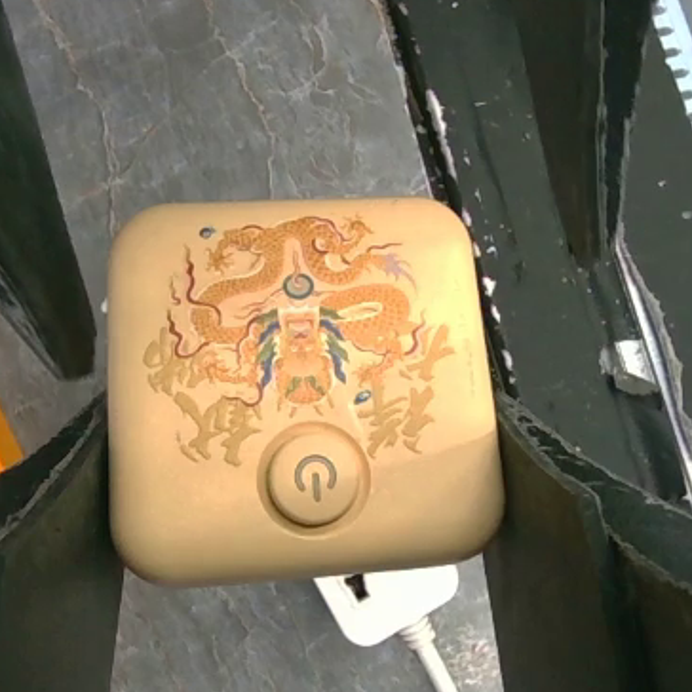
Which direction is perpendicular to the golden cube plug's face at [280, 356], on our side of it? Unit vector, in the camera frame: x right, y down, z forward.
(0.11, -0.24, -0.97)

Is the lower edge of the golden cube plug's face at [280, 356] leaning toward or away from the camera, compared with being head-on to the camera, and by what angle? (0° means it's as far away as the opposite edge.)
toward by 13 deg

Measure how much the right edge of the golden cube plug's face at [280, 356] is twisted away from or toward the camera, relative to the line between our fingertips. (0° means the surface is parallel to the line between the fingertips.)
away by 5 deg

